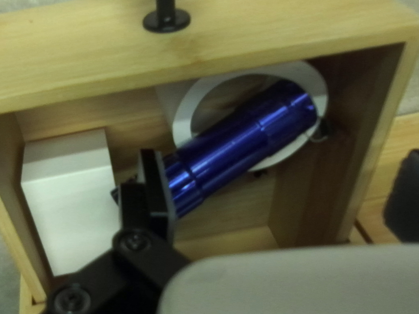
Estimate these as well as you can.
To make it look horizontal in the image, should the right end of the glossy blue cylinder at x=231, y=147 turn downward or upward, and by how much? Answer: Turn it down by 35 degrees.
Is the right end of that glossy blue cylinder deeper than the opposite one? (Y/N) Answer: Y
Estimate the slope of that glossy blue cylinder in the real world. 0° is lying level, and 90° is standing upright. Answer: 14 degrees.
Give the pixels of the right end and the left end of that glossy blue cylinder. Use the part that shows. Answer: x=308, y=94 and x=162, y=195
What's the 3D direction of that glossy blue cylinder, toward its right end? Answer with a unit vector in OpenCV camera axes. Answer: x=0.81, y=-0.58, z=0.11
